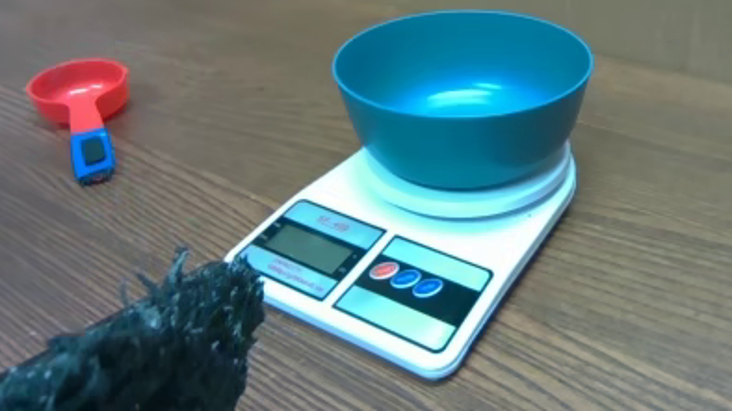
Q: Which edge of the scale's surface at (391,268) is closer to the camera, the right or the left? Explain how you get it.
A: Normal (right, down, forward): [-0.17, -0.73, -0.66]
Result: right
